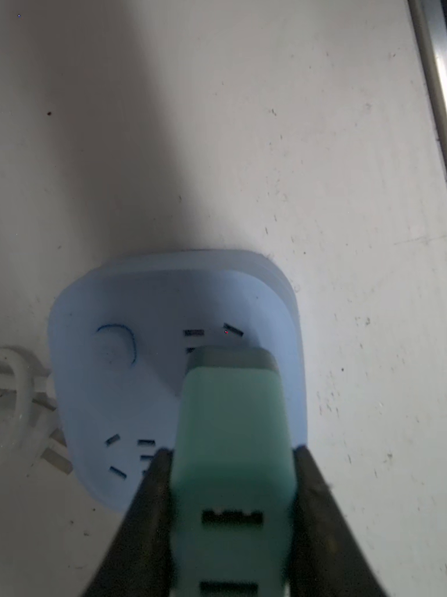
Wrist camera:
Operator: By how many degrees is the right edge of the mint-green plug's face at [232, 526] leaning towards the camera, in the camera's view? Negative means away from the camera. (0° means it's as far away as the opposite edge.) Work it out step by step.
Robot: Normal (right, down, forward): (-0.05, 0.27, -0.96)
Result: 2
